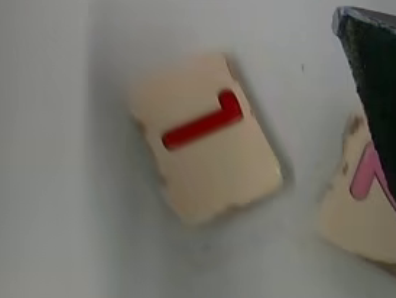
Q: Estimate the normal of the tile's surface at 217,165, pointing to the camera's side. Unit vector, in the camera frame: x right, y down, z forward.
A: (0.20, 0.03, -0.98)
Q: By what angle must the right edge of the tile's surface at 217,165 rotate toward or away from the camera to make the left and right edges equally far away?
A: Turn it toward the camera by 13 deg
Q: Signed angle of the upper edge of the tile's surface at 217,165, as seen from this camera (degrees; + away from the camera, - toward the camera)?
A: -3
